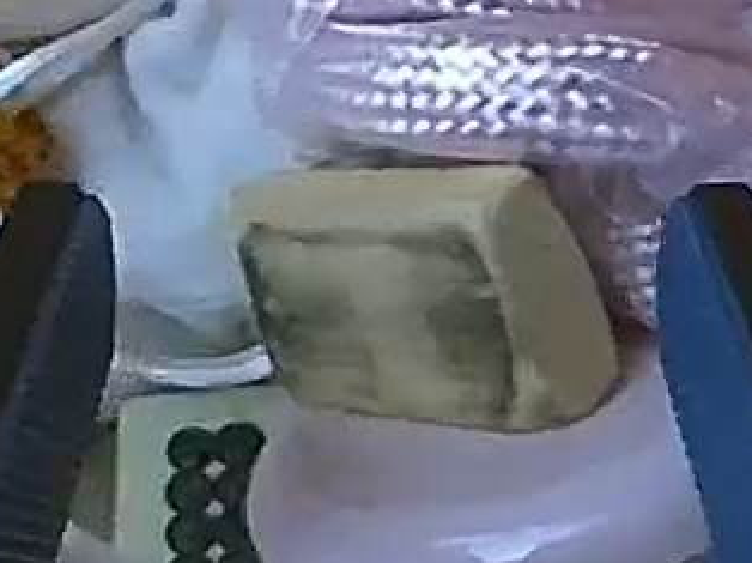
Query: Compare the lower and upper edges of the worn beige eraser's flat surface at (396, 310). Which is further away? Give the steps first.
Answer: Normal (right, down, forward): x=-0.67, y=0.30, z=-0.68
Result: lower
